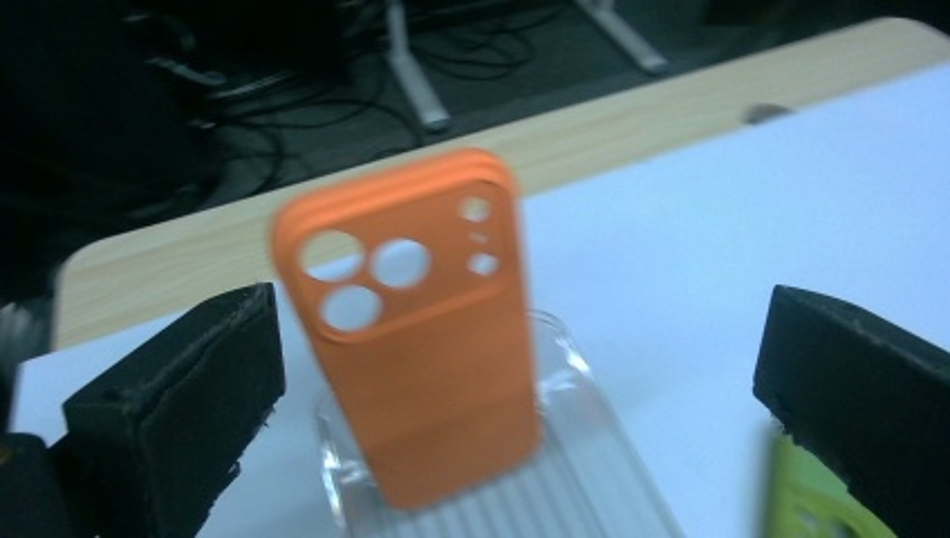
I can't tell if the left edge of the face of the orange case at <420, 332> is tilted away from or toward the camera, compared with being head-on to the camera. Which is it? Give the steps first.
Normal (right, down, forward): (0.35, 0.52, -0.78)
Result: Toward the camera.
